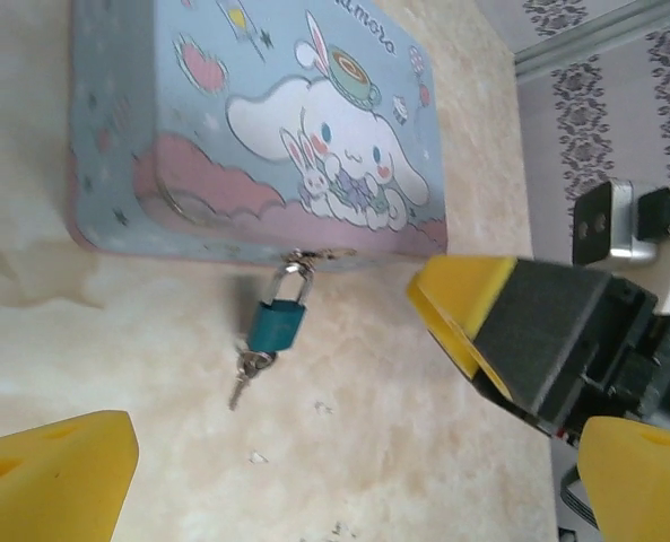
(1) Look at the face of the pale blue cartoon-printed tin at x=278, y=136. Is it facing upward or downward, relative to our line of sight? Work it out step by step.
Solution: Normal (right, down, forward): x=0.75, y=-0.12, z=-0.65
Result: Upward.
